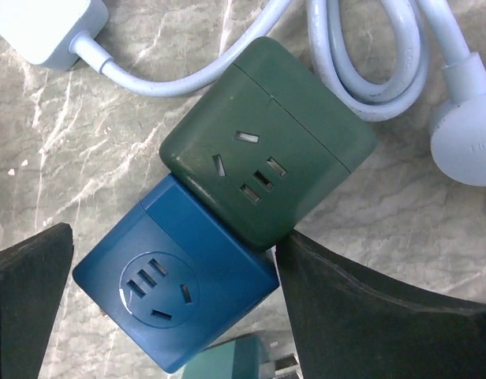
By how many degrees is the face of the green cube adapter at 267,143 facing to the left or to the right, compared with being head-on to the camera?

to the right by 5°

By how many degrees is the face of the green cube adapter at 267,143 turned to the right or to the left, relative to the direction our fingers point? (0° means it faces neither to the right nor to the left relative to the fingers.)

to the left by 10°

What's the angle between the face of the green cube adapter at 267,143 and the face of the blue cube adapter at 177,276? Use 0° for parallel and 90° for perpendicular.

0°

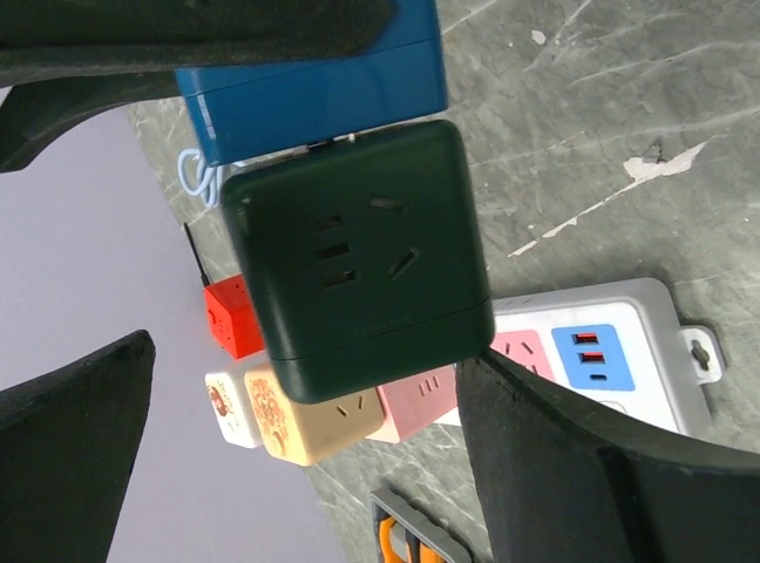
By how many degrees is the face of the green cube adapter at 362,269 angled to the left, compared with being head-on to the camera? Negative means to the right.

-11

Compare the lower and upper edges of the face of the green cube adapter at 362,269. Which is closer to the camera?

the upper edge

